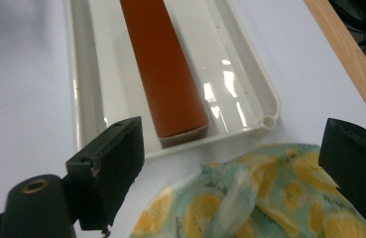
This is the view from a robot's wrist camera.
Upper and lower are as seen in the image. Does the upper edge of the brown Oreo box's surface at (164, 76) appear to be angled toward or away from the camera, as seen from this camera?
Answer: Away from the camera
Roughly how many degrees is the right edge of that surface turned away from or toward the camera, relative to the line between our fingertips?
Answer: 6 degrees away from the camera
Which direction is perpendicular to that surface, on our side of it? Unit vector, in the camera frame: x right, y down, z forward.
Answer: x=0.00, y=-0.40, z=-0.92
